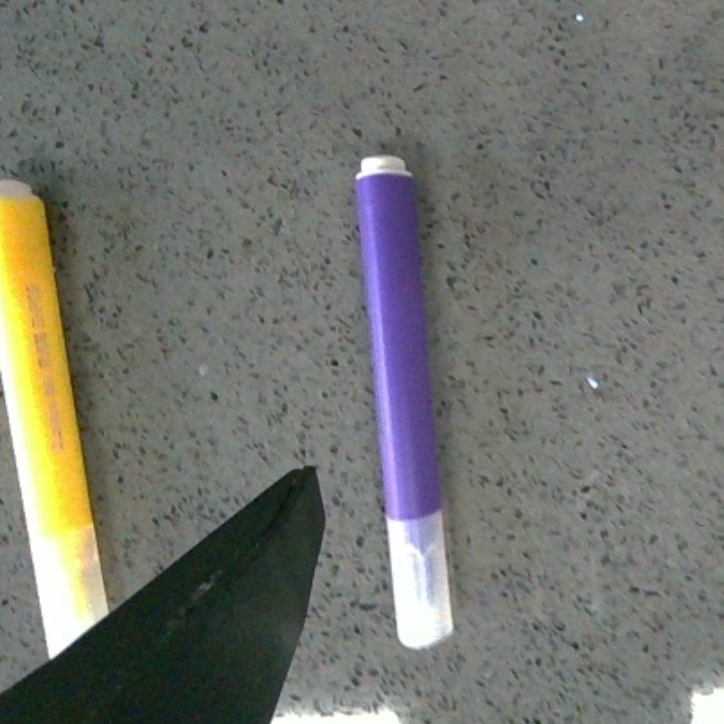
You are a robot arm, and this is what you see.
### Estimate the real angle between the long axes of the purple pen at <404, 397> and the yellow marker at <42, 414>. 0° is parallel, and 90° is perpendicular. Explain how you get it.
Ends: upper <379, 156>; lower <430, 646>
Axis, lower to upper (right, down, forward): x=-0.11, y=-0.99, z=-0.03
Other ends: upper <7, 180>; lower <77, 648>
Other axis, lower to upper: x=-0.13, y=-0.99, z=-0.04
Result: 1 degree.

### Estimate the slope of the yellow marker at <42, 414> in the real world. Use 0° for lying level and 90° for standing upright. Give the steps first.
Ends: lower <77, 648>; upper <7, 180>
Axis, upper to lower (right, down, forward): x=0.13, y=0.99, z=0.04
Up: x=-0.25, y=0.05, z=-0.97
Result: 1 degree.

